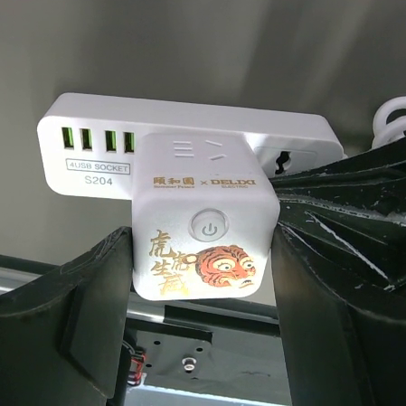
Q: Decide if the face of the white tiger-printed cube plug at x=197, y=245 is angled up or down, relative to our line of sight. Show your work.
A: Normal (right, down, forward): x=0.13, y=0.47, z=-0.87
Result: down
